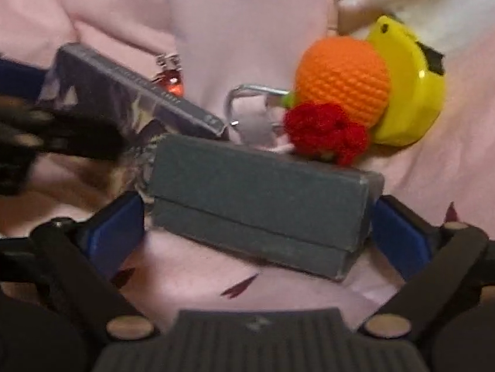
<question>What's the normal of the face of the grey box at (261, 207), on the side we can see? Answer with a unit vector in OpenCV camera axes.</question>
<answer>x=-0.33, y=0.08, z=-0.94</answer>
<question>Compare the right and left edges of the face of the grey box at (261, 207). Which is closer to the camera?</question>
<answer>The right edge.</answer>
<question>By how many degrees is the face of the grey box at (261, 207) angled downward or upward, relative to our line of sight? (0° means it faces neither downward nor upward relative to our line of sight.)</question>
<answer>7° downward.</answer>
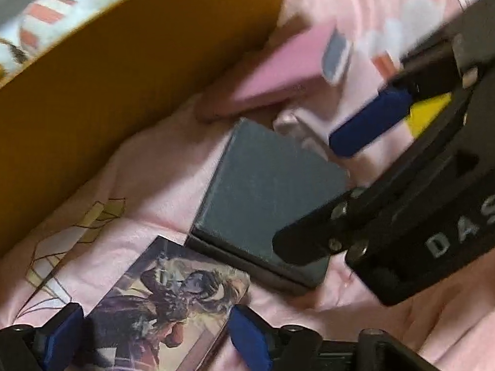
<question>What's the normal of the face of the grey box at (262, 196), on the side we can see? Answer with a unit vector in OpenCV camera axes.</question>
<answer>x=0.26, y=-0.43, z=-0.87</answer>
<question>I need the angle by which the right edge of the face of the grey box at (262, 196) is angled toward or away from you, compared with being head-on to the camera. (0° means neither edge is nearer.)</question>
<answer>19° away from me.</answer>
